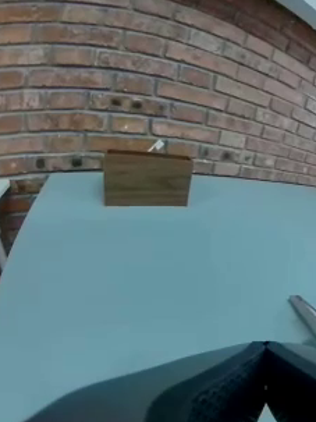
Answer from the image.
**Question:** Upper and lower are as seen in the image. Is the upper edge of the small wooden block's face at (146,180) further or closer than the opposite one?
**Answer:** closer

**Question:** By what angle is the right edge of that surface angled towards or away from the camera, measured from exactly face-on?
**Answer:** 5 degrees away

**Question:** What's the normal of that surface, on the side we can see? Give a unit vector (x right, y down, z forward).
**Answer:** x=0.14, y=0.43, z=-0.89

